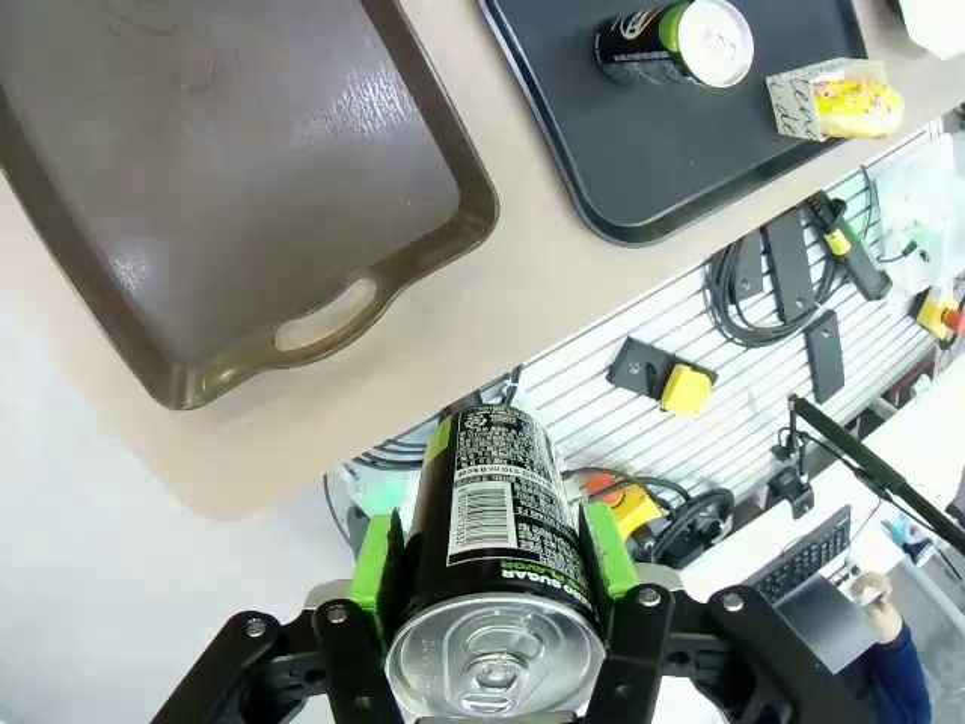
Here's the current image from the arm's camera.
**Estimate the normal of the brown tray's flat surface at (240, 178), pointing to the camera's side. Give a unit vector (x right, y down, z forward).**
[0.21, 0.45, -0.87]

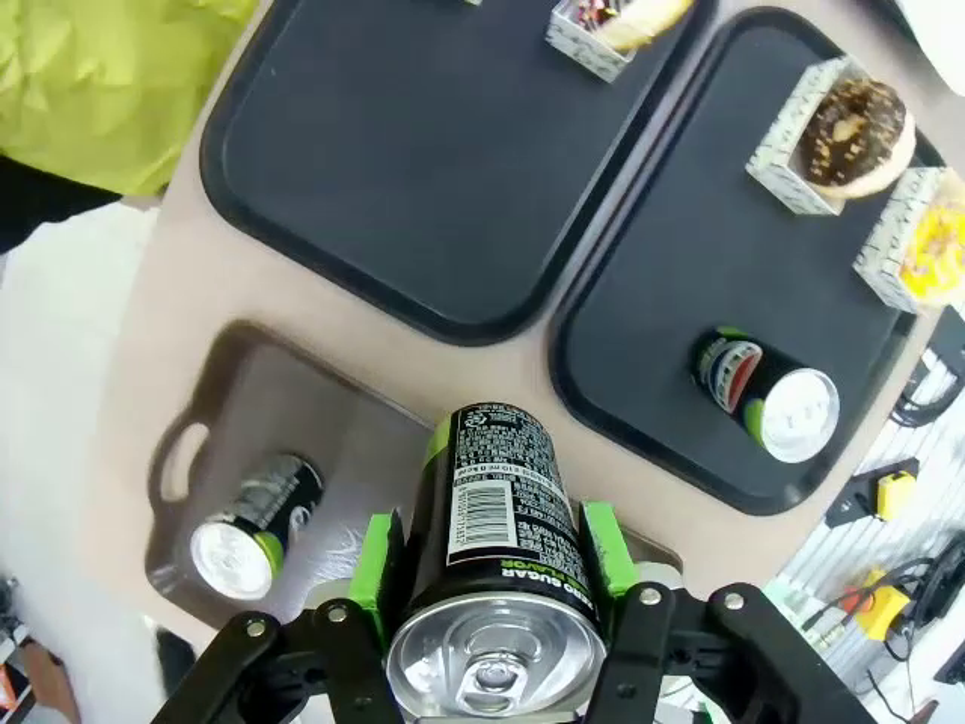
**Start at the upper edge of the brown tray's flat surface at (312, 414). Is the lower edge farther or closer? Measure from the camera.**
Farther

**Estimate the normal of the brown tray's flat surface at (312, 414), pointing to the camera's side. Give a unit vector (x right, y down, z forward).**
[0.00, 0.26, -0.97]

